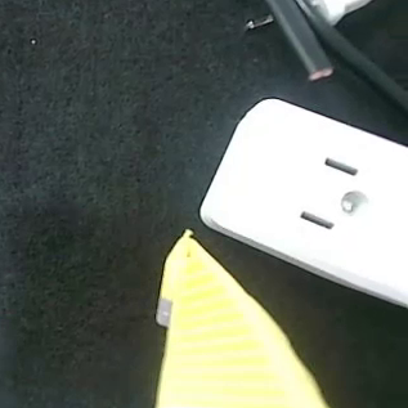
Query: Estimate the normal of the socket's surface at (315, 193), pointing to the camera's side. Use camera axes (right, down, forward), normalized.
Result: x=0.09, y=-0.09, z=-0.99
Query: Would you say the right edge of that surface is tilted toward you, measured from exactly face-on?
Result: Nope
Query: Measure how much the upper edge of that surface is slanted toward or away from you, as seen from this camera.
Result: 7 degrees away
